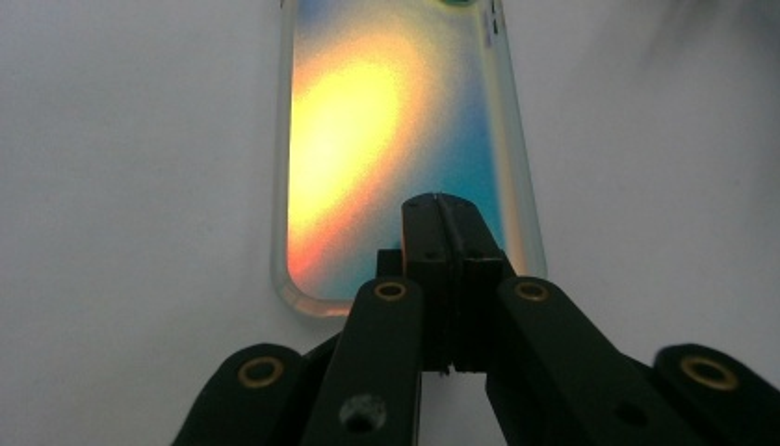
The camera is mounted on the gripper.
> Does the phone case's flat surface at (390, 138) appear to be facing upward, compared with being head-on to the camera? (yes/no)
Yes.
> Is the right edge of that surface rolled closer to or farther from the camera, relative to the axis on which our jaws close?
Farther.
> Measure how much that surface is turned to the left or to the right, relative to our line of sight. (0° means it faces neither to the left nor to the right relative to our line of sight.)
17° right.
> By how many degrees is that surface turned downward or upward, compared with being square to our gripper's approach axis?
37° up.
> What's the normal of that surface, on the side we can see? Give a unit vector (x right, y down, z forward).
(0.25, -0.32, -0.91)
